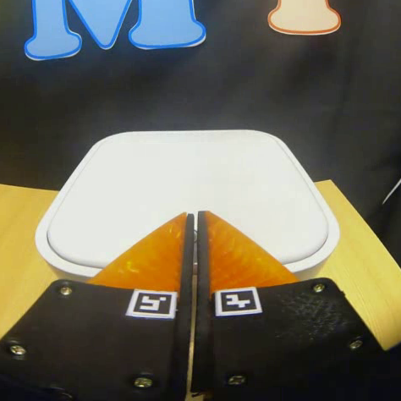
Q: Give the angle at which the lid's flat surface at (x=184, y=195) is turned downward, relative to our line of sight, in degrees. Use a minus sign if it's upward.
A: -49
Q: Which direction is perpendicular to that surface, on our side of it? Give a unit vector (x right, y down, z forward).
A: [0.01, -0.74, -0.67]
